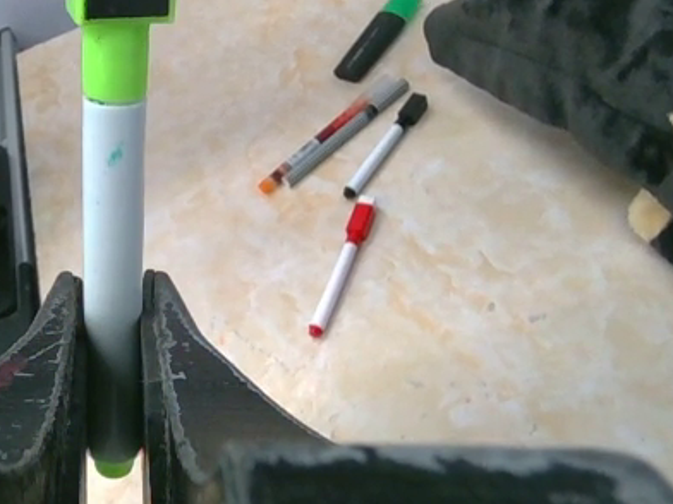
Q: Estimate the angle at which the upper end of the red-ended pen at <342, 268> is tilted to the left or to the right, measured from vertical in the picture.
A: 22 degrees right
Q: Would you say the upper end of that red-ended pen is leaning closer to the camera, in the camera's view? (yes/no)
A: No
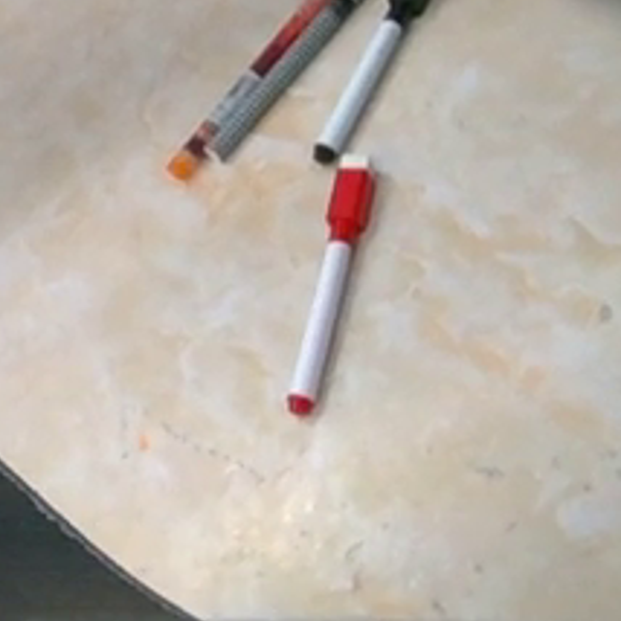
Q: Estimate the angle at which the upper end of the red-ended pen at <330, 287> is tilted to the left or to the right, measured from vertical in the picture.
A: 13 degrees right
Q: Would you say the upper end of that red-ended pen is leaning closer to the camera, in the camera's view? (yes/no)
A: No
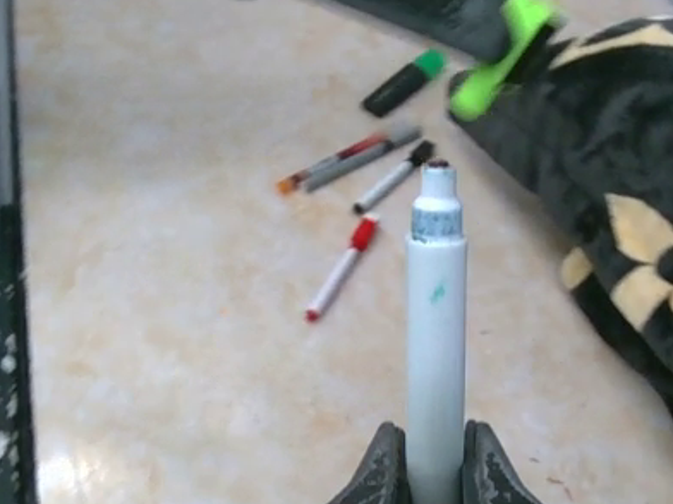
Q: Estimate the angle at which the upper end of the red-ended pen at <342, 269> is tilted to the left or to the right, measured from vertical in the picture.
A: 32 degrees right
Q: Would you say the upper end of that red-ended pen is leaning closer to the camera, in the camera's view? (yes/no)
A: No
